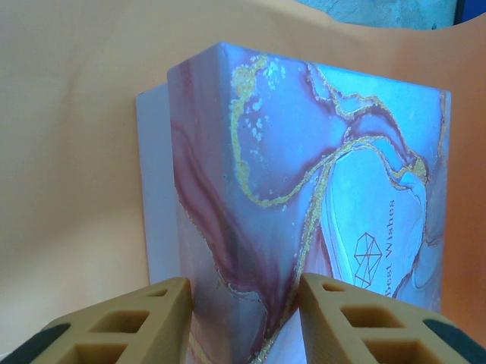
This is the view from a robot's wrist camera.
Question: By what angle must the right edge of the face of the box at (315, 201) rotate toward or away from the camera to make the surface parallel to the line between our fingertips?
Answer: Turn it toward the camera by 38 degrees.

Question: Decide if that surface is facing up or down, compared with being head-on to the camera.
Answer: Down.

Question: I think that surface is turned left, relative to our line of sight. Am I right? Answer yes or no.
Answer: No.

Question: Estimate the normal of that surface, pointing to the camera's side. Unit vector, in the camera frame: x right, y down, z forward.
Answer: x=0.62, y=0.10, z=-0.78

